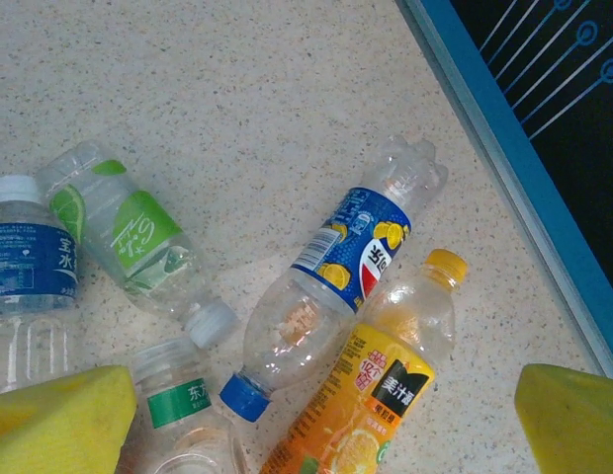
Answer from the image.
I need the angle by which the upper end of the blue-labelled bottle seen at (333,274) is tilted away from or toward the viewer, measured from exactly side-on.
away from the viewer by 12 deg
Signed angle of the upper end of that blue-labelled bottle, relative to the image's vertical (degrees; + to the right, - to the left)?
35
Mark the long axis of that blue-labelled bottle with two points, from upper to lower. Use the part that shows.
(426,140) and (236,412)
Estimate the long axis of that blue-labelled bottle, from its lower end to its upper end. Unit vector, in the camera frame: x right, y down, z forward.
x=0.58, y=-0.79, z=0.21
